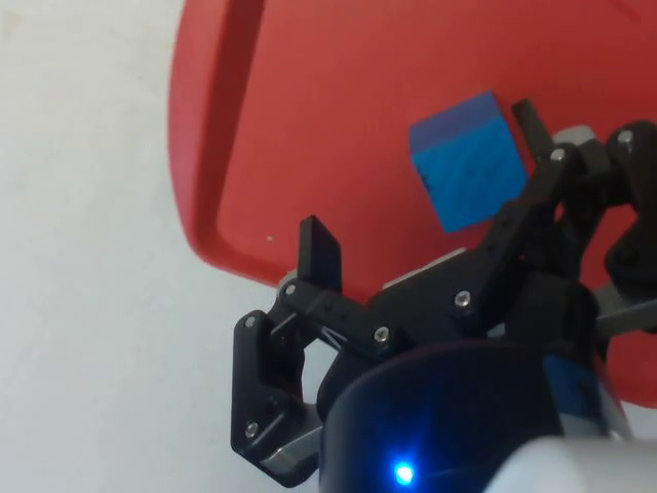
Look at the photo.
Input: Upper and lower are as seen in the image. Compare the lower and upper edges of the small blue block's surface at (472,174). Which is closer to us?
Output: Upper.
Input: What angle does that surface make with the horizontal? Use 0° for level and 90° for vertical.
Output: 1°.
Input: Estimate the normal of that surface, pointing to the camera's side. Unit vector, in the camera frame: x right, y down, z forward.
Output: [-0.20, 0.49, -0.85]
